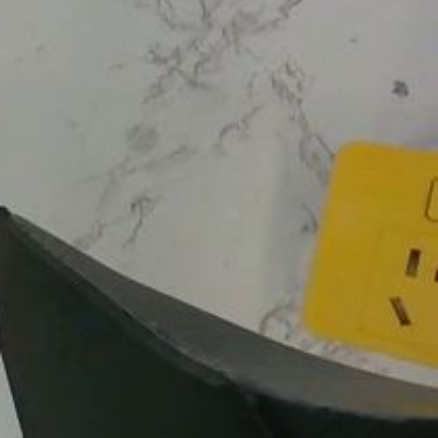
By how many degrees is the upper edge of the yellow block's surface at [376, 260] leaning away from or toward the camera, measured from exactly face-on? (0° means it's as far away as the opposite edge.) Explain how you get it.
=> Normal (right, down, forward): [-0.12, -0.07, -0.99]
Result: 2 deg away from the camera.
